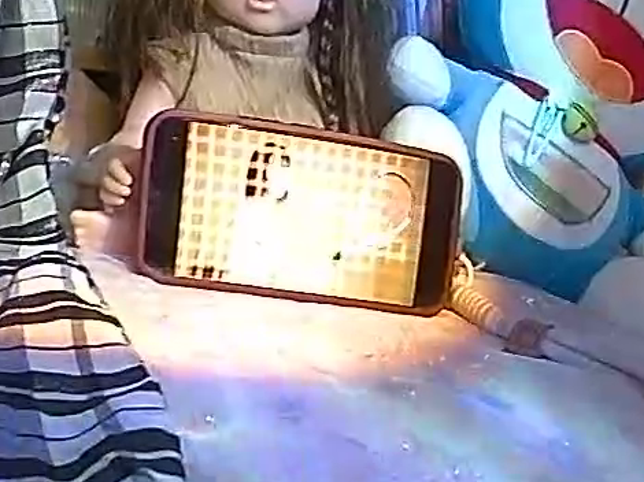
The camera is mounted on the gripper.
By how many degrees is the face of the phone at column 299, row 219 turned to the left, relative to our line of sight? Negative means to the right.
-19
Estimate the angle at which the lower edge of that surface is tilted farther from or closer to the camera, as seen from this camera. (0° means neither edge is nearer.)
farther by 5°
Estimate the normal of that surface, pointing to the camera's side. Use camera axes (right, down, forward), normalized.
x=0.34, y=0.10, z=-0.93
